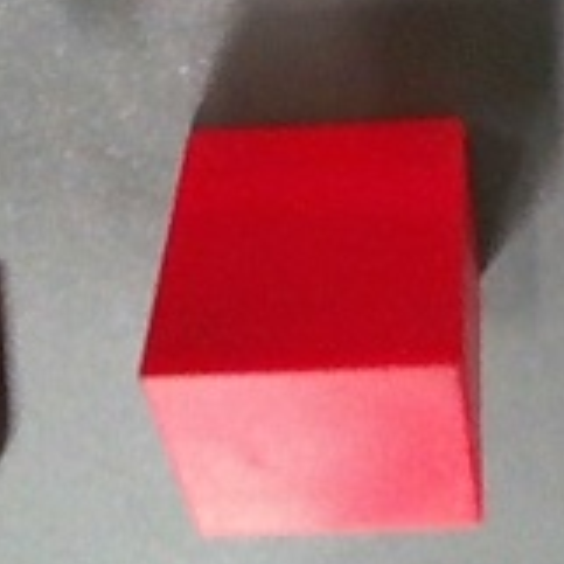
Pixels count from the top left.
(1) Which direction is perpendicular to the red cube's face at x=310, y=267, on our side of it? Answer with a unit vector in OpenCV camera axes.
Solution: (-0.17, -0.58, -0.80)
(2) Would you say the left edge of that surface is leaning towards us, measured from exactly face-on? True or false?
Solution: False
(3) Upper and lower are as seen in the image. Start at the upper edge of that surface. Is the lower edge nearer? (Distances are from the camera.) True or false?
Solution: True
